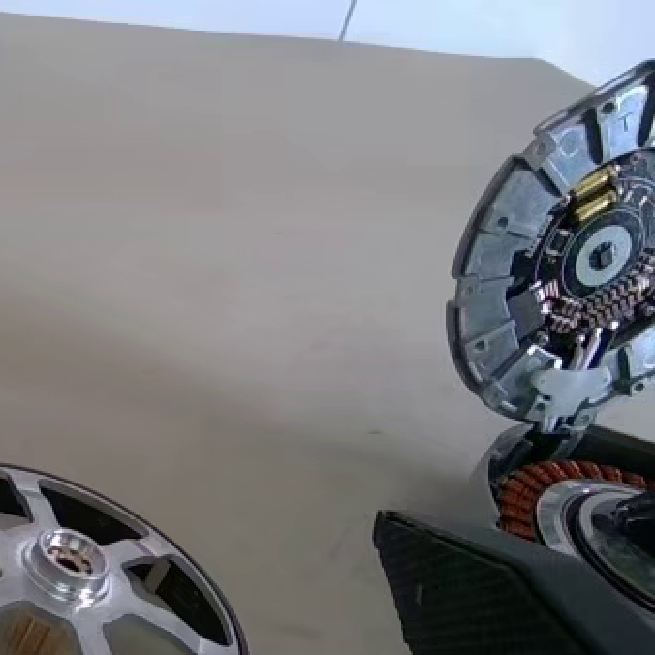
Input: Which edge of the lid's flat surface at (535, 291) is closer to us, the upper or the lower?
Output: upper
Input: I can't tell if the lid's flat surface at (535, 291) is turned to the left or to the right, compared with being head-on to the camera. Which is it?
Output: right
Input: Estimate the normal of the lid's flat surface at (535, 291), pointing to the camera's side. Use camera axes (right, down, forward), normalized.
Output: [0.55, 0.22, -0.81]
